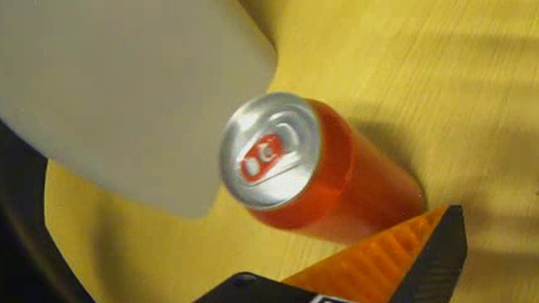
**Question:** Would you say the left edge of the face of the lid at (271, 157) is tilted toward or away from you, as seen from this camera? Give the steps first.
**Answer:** Normal (right, down, forward): [-0.56, -0.31, -0.76]
Result: away

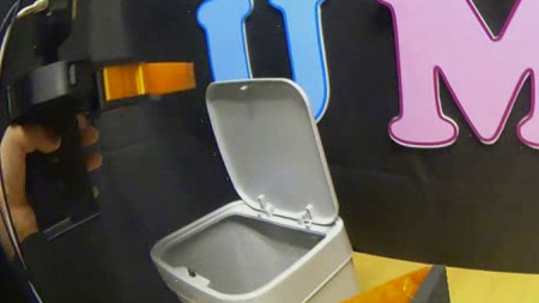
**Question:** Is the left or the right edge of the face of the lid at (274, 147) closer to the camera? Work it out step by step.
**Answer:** Normal (right, down, forward): [-0.67, 0.40, -0.63]
Result: right

